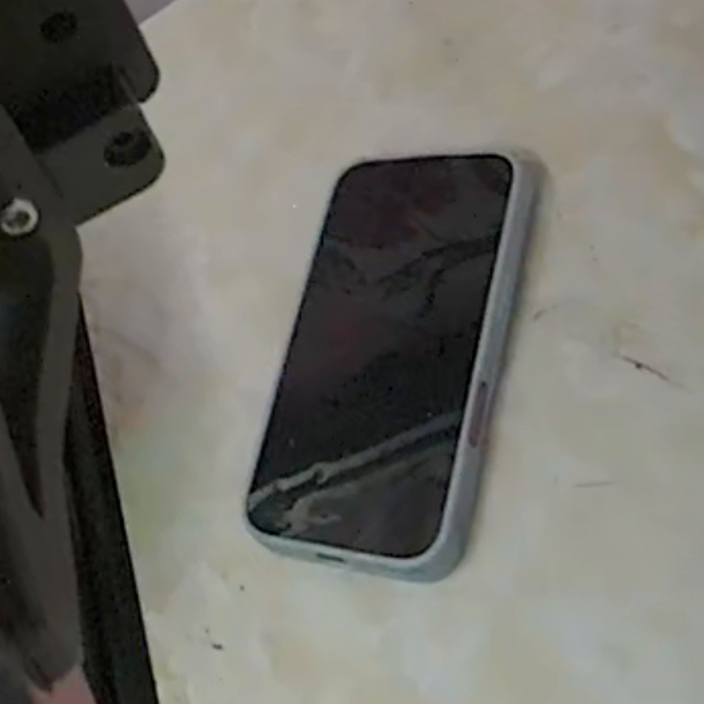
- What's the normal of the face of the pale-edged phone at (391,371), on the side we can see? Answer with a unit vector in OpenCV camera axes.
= [-0.46, -0.51, -0.73]
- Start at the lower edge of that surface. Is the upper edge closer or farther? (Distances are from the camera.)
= Farther
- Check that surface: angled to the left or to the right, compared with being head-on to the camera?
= Left
